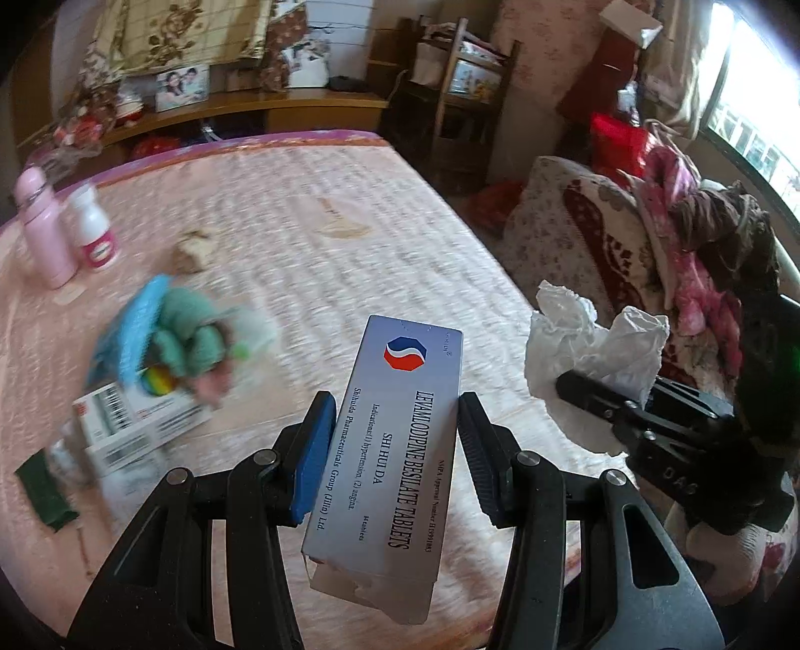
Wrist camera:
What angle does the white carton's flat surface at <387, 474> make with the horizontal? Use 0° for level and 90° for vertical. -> 10 degrees.
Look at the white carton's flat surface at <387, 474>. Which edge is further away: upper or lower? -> Upper.
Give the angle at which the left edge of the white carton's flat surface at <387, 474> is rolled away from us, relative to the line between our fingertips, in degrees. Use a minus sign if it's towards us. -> -3
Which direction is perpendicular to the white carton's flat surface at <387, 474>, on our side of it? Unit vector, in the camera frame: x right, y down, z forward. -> (0.09, -0.69, -0.71)
